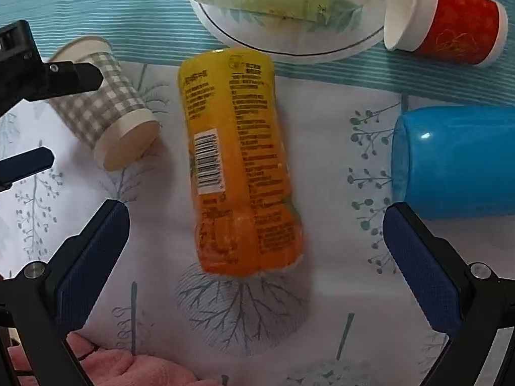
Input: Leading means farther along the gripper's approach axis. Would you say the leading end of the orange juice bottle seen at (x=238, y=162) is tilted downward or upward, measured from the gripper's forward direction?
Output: upward
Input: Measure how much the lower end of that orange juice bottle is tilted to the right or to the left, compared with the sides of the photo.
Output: to the right by 7°
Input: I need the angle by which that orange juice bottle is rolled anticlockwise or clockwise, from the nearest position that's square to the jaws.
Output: anticlockwise by 8°
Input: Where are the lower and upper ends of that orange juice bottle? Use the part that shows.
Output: (x=252, y=275) and (x=226, y=48)
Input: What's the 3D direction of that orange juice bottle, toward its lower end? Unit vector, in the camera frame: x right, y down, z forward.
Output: x=0.12, y=0.99, z=-0.02
